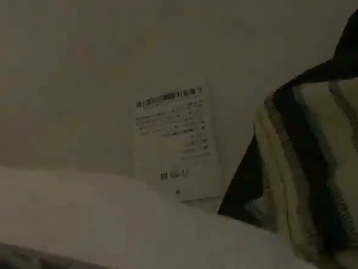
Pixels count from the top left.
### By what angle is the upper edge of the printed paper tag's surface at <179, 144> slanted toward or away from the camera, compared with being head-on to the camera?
42 degrees away

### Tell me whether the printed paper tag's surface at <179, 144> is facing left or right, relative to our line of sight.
left

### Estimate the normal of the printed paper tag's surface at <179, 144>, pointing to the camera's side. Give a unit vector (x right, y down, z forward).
(-0.26, -0.66, -0.71)

